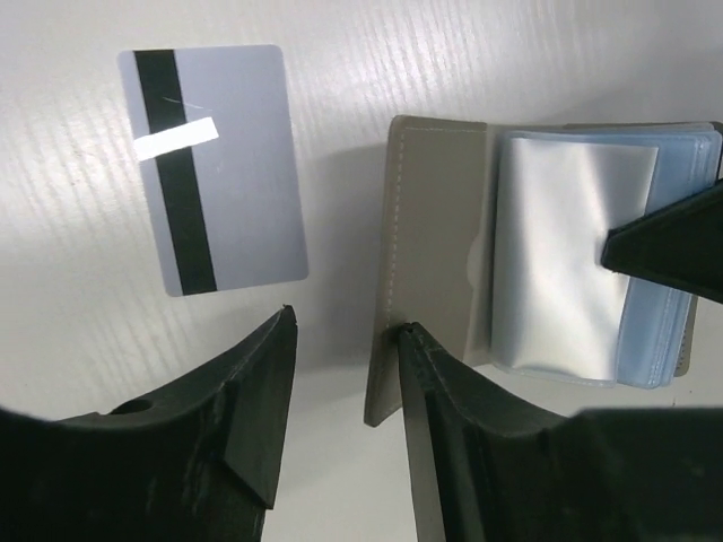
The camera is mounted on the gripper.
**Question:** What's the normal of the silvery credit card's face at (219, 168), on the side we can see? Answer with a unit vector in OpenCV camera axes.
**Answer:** (0.21, 0.23, -0.95)

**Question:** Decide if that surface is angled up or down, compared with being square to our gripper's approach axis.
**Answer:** Up

